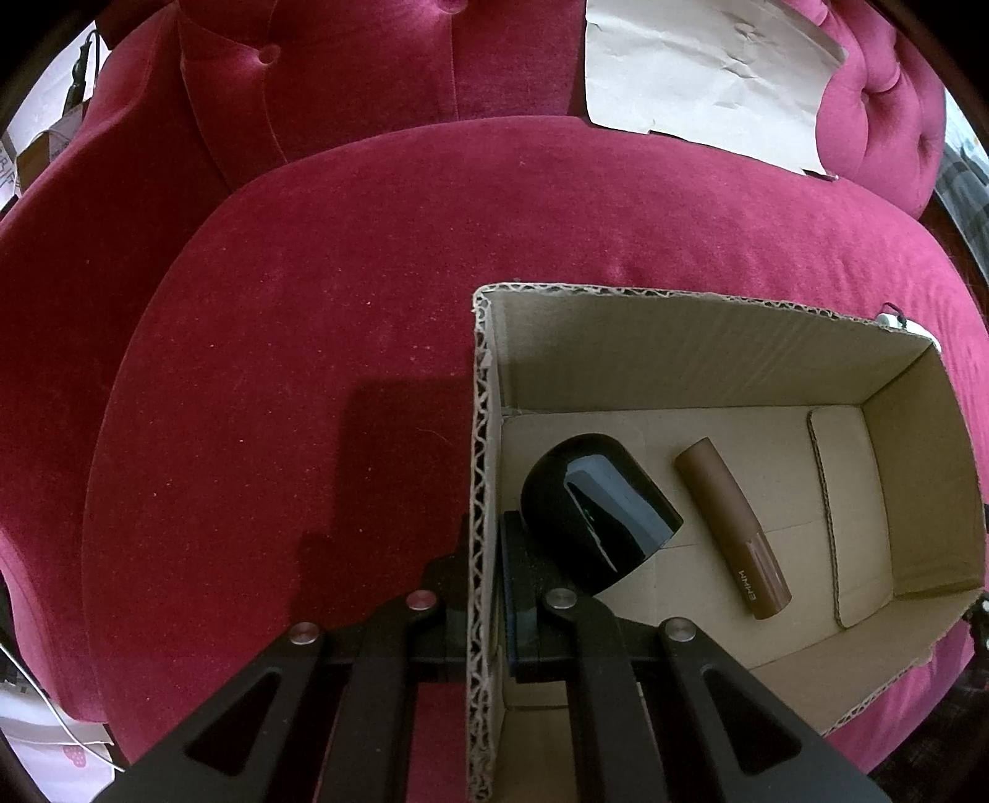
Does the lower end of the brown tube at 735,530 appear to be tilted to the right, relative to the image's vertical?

yep

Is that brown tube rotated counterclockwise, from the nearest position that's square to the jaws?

yep

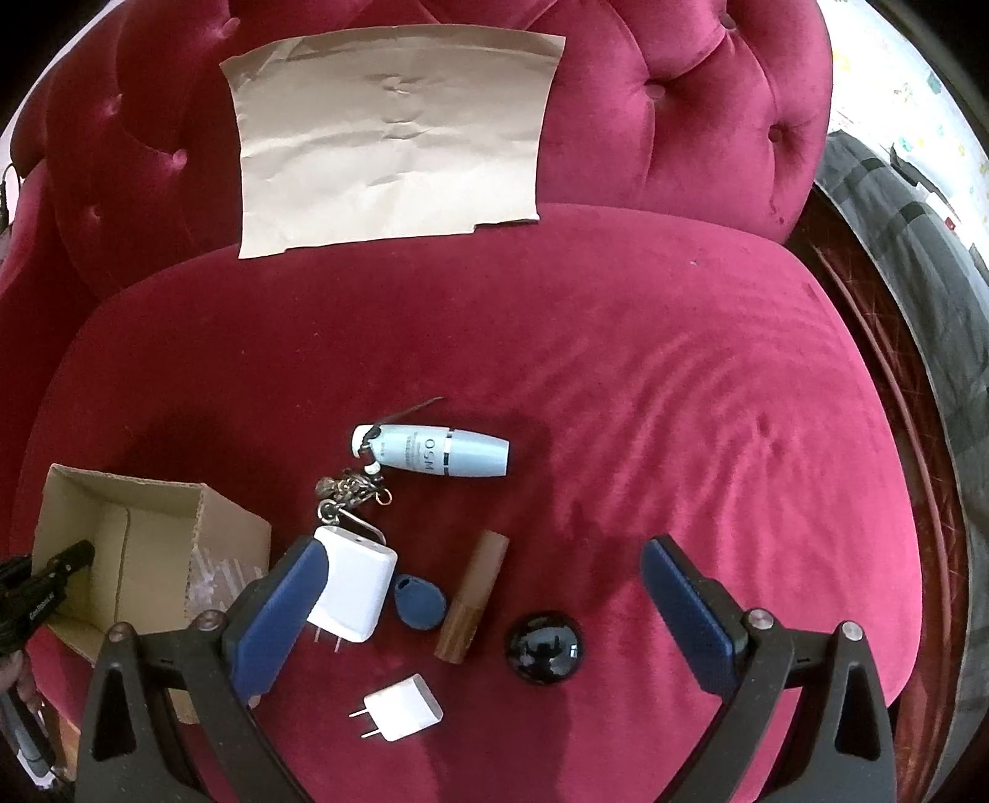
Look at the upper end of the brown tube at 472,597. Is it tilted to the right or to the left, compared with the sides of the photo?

right

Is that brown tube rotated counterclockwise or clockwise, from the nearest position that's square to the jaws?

CW

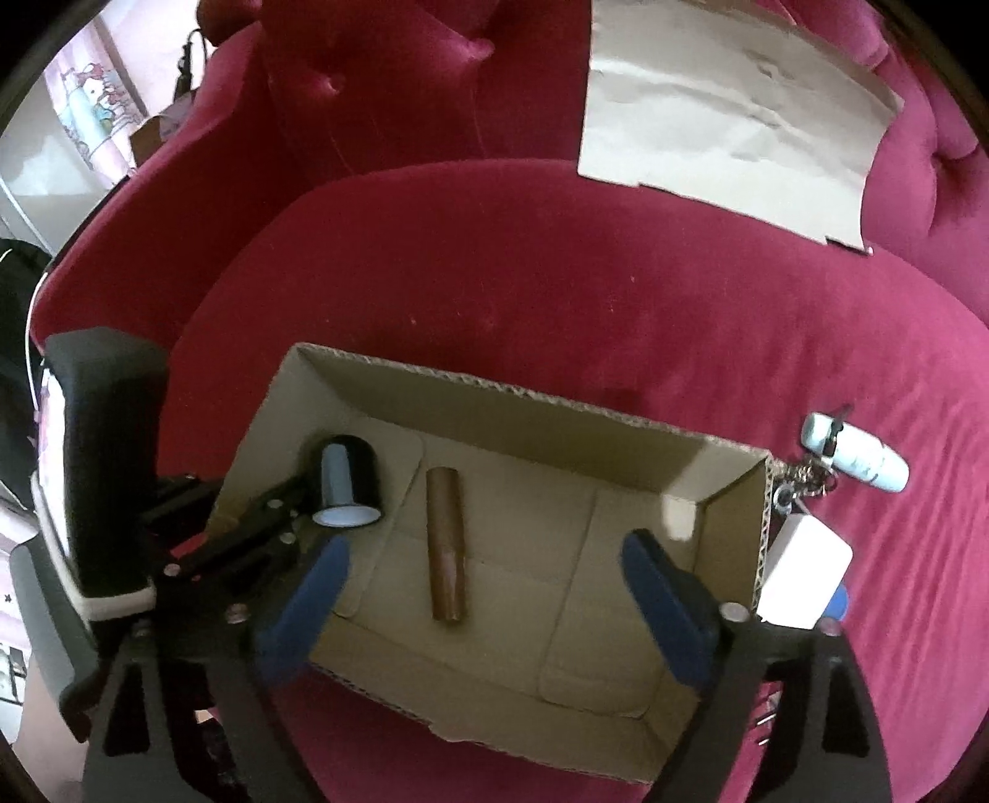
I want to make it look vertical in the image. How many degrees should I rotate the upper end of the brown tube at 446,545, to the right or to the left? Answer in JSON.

{"turn": "right", "degrees": 3}

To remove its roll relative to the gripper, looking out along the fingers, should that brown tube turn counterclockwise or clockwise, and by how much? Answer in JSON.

{"turn": "CW", "degrees": 6}

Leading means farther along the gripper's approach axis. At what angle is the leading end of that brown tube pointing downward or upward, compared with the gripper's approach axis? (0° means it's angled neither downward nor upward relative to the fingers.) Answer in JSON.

{"direction": "up", "degrees": 50}

